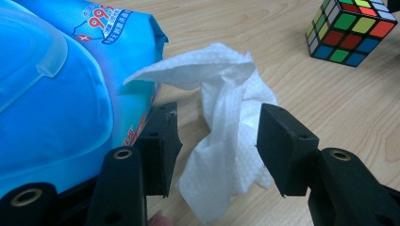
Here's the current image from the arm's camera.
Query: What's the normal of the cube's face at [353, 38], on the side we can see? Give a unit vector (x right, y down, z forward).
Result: [-0.18, 0.76, -0.63]
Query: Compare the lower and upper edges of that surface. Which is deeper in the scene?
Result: lower
